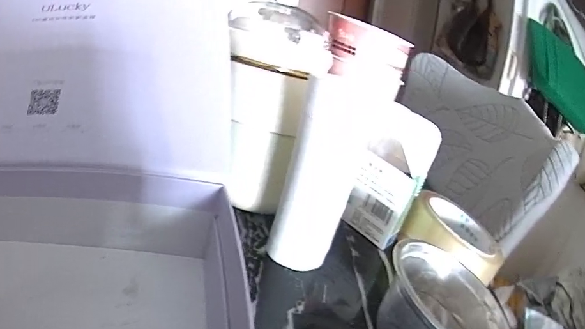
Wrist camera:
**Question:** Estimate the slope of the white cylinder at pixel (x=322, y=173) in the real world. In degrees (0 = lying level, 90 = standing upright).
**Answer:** 87°

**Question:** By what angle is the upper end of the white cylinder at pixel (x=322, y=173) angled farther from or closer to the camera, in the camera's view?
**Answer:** closer by 22°

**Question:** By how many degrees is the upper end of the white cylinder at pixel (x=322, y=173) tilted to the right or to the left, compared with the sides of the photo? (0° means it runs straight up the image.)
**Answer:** right by 15°

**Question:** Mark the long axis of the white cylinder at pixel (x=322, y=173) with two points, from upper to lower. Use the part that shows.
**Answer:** (x=344, y=77) and (x=291, y=269)

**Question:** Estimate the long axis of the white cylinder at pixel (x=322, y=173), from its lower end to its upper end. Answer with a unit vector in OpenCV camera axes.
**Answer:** x=0.25, y=-0.90, z=-0.36

